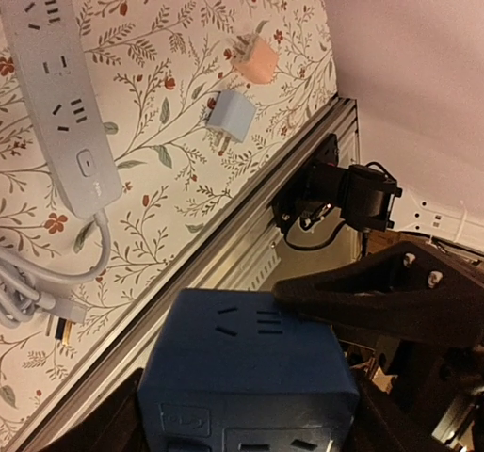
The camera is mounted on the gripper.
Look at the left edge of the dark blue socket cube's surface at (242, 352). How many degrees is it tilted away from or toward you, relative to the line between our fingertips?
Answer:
2 degrees toward me
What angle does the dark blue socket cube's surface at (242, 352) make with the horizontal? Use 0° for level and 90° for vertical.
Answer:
85 degrees
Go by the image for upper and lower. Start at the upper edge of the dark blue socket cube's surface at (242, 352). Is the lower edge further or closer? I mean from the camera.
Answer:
closer
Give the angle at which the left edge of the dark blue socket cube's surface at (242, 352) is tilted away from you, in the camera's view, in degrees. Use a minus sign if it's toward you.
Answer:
-3
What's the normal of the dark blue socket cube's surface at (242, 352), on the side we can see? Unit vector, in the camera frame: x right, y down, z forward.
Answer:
[0.03, -0.96, -0.28]
